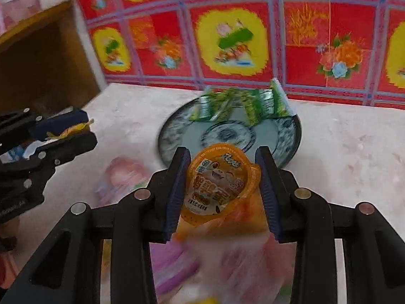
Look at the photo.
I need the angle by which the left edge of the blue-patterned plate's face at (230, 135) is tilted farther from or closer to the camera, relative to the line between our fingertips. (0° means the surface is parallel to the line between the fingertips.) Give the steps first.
Normal (right, down, forward): (-0.22, -0.66, -0.72)
Line between the fingertips: (1.00, 0.01, -0.09)
Result: Farther by 10 degrees
